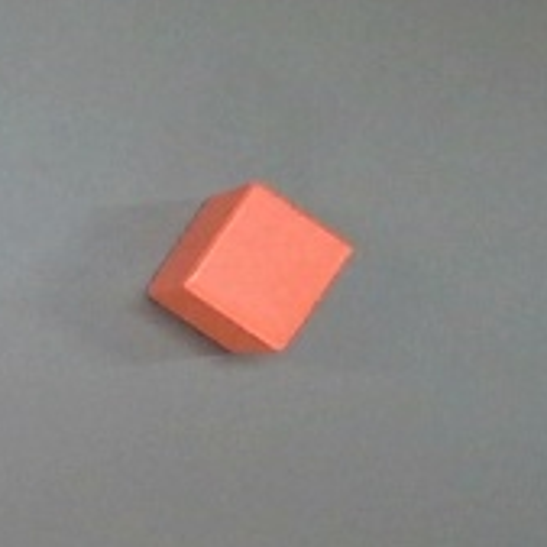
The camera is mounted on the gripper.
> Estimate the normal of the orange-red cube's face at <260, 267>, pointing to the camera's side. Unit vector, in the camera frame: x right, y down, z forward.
(0.41, -0.01, -0.91)
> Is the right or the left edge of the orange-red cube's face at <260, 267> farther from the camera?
right
